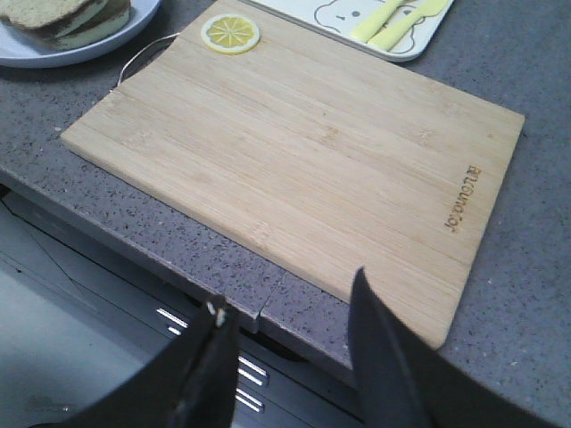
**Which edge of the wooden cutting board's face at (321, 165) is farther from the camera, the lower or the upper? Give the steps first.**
Normal (right, down, forward): (0.06, -0.51, -0.86)
Result: upper

